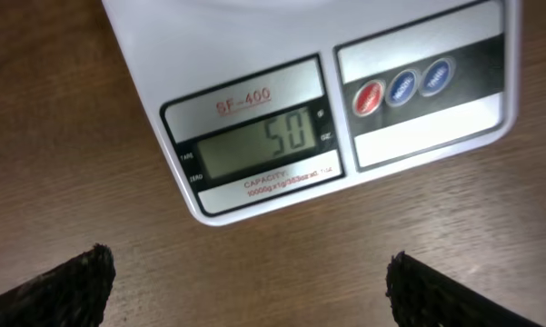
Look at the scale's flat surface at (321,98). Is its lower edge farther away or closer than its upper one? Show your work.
Normal (right, down, forward): [0.11, 0.34, -0.93]
Result: Farther away.
